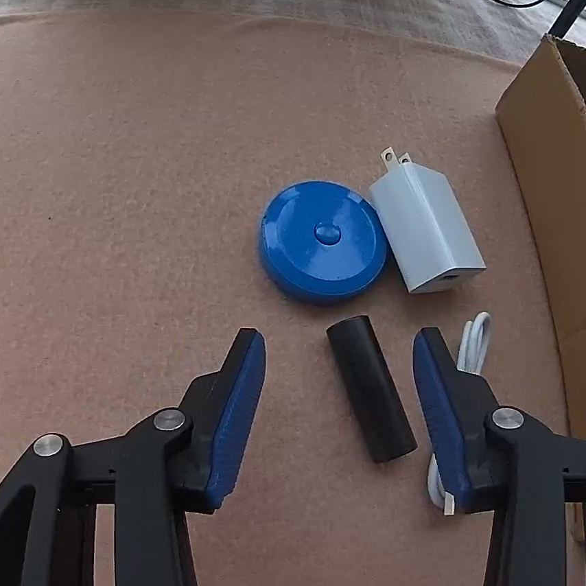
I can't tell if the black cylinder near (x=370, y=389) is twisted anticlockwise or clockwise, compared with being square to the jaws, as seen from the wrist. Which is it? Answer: Anticlockwise
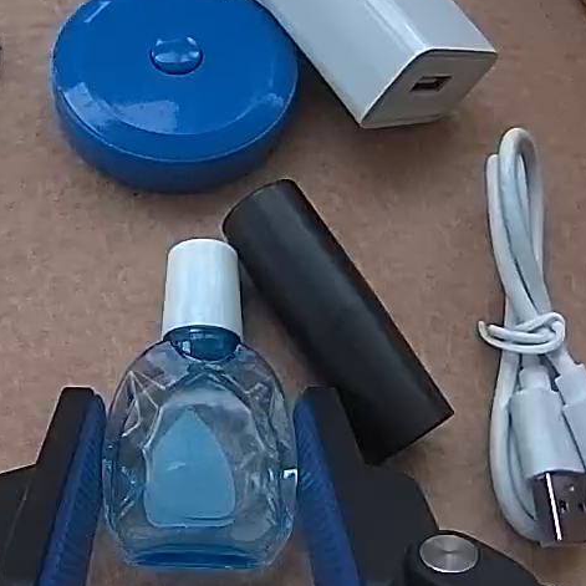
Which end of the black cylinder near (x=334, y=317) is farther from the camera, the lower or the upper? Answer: The upper end
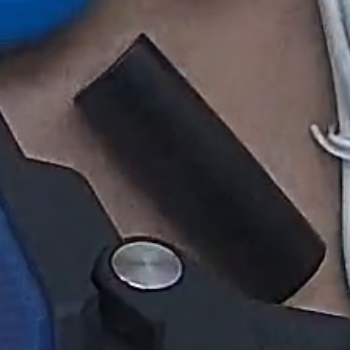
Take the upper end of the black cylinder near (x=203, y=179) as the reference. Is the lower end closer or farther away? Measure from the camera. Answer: Farther away
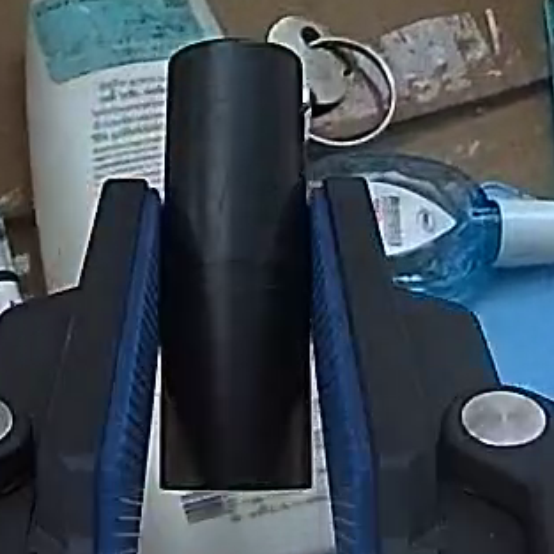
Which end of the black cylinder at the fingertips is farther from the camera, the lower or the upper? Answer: The upper end
